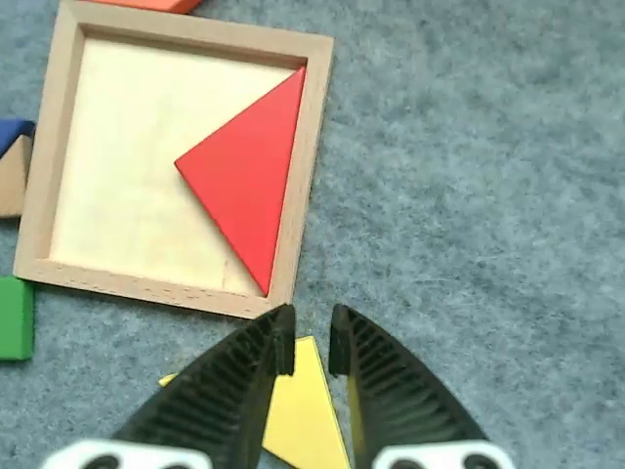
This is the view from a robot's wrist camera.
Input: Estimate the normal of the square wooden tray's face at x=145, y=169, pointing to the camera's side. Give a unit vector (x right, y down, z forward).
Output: (-0.08, -0.03, -1.00)
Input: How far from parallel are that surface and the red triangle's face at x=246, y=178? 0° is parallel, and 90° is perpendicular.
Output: 1°
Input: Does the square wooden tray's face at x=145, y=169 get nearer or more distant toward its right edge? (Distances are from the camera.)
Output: nearer
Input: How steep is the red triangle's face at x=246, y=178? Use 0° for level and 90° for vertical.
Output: 1°
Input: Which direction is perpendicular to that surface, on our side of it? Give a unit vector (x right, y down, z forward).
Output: (-0.06, -0.04, -1.00)
